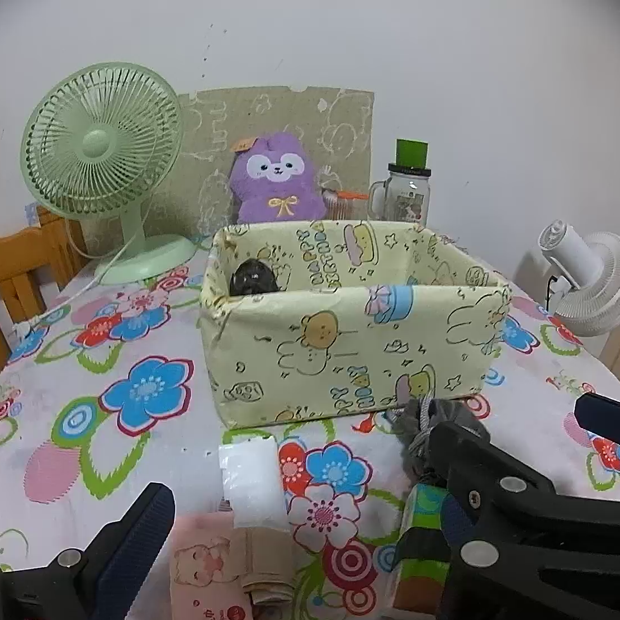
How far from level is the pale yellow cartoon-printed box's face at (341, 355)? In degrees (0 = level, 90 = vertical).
88 degrees.
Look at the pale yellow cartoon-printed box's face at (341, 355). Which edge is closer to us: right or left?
The left edge.
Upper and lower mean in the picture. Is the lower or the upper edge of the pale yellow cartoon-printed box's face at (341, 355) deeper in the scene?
The lower edge.
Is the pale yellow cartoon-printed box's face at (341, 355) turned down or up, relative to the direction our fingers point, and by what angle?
29 degrees down.
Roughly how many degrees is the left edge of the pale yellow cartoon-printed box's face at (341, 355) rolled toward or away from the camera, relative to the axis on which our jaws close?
10 degrees toward the camera.
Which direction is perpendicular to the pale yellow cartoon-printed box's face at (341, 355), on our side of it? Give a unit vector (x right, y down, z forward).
(0.19, 0.51, -0.84)
